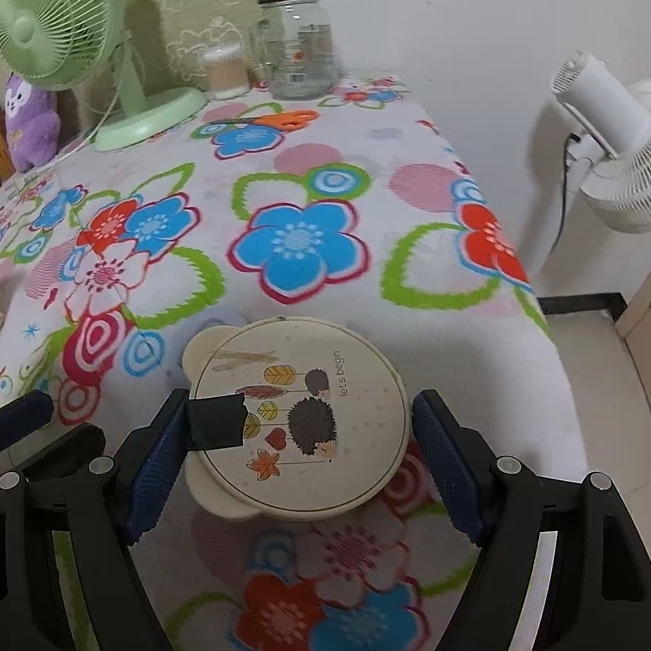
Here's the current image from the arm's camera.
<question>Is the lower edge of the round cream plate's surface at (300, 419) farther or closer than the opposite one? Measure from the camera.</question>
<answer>closer</answer>
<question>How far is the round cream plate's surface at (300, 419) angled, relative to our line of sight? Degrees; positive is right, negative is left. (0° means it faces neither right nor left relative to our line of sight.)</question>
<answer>5</answer>
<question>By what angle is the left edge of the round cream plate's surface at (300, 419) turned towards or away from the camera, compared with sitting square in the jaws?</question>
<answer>5° towards</answer>
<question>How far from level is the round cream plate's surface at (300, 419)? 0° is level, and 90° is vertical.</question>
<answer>13°</answer>
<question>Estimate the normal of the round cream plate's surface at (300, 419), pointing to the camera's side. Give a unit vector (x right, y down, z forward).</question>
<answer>(0.14, -0.58, -0.80)</answer>
